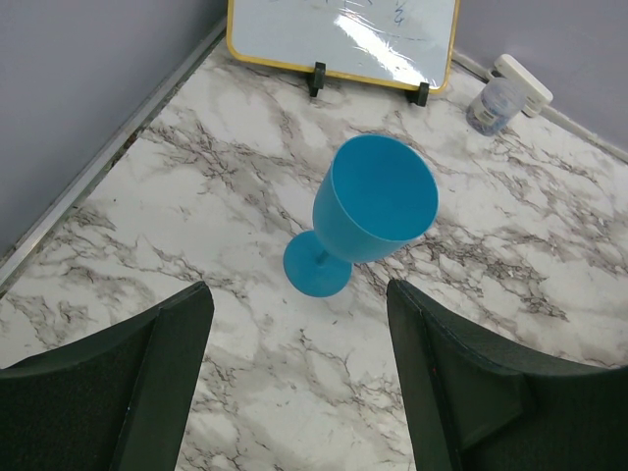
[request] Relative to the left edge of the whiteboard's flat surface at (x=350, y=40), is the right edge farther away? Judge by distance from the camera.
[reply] Yes.
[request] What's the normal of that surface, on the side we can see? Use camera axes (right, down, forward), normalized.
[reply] (0.25, 0.16, -0.95)
